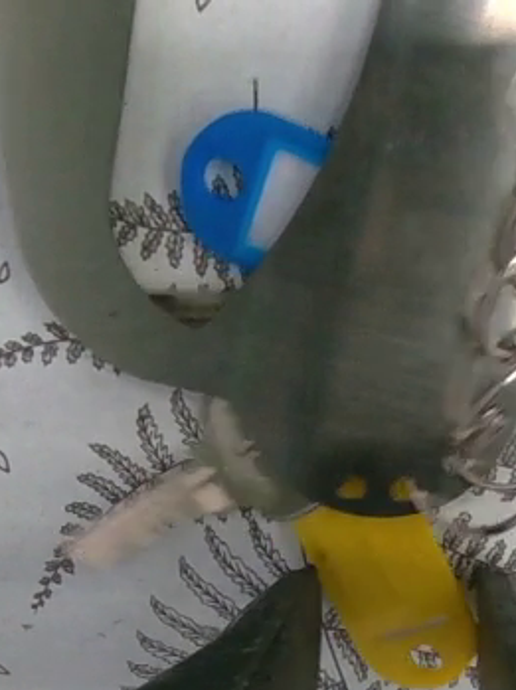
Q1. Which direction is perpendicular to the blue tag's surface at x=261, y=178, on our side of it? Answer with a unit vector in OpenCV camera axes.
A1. x=-0.17, y=0.23, z=-0.96

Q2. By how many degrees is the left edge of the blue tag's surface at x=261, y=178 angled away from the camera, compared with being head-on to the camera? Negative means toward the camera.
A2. 9

